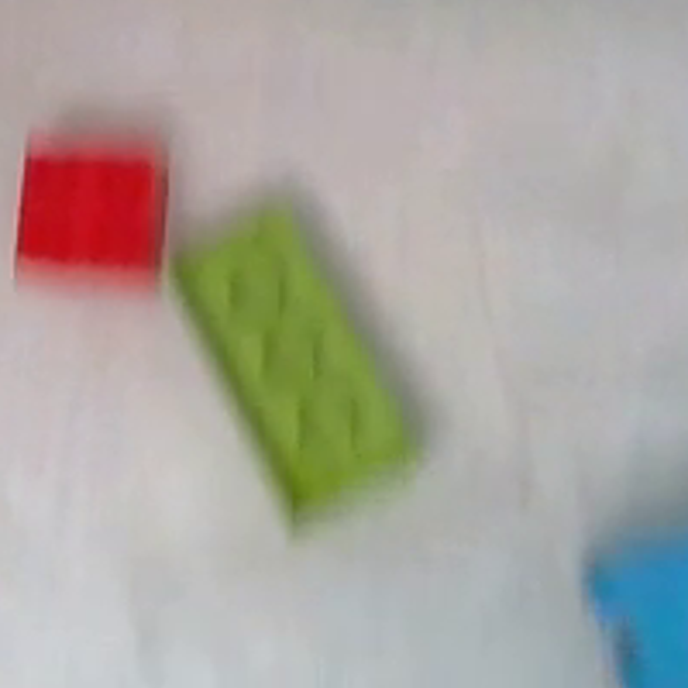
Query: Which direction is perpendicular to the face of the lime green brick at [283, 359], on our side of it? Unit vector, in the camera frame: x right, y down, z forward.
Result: [-0.10, -0.08, -0.99]
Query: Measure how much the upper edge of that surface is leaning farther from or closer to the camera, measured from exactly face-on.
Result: 4 degrees farther from the camera.
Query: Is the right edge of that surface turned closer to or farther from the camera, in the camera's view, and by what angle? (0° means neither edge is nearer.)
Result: 8 degrees closer to the camera.
